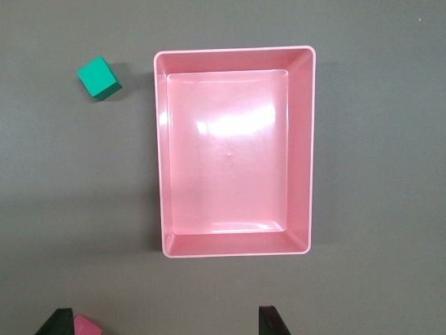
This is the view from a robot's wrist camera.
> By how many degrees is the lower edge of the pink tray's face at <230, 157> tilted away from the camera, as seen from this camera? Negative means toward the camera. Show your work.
Normal (right, down, forward): [0.08, 0.08, -0.99]
Result: 3
